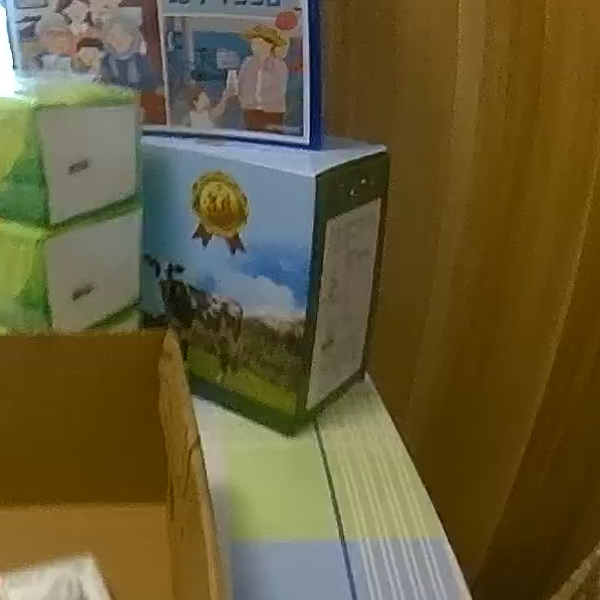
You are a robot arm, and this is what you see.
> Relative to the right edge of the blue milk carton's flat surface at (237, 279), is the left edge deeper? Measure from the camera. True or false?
true
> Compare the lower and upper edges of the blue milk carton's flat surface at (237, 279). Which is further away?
the lower edge
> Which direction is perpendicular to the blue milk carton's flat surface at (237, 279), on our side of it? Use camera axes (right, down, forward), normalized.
[-0.46, 0.31, -0.83]
